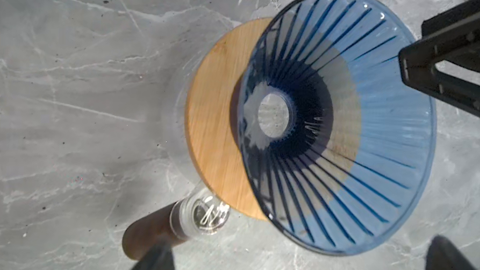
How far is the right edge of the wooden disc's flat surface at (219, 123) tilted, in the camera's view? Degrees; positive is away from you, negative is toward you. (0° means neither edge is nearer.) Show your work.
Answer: Normal (right, down, forward): (0.27, 0.00, -0.96)
Result: 13
